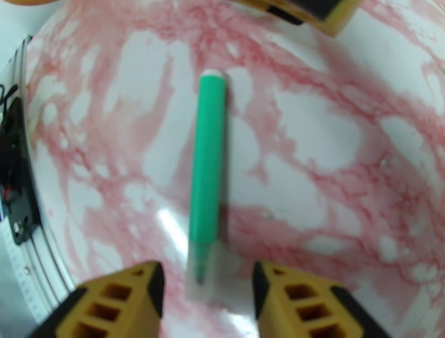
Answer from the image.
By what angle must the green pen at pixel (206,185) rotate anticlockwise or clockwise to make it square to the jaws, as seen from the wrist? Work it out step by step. Ends: upper (214,69); lower (199,298)
Axis, lower to upper (right, down, forward): (0.06, -0.99, 0.10)
Fingers: (-0.05, -0.49, 0.87)
Result: Turn it anticlockwise by 5 degrees
